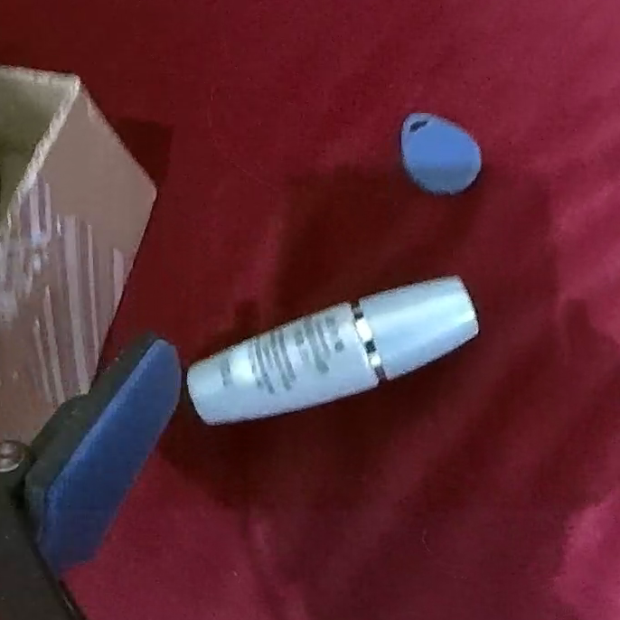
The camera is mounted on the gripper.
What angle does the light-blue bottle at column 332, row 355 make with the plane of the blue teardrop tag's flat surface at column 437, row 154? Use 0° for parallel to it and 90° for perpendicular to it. 1 degree
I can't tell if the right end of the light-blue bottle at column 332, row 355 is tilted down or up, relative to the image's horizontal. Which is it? up
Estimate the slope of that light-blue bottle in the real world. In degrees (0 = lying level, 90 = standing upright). 1 degree
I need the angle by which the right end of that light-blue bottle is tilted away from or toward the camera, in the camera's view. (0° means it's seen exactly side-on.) 4 degrees toward the camera
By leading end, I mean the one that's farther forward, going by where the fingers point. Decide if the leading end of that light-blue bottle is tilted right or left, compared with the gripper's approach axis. right
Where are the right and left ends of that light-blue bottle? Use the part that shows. column 472, row 301 and column 190, row 403
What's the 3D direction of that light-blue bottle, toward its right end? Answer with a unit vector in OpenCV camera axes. [0.94, -0.35, -0.08]
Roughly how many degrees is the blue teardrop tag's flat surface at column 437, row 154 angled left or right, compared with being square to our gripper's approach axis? 2 degrees right
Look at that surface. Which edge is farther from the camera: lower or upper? the upper edge
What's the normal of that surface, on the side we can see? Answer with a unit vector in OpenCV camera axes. [-0.14, -0.21, -0.97]
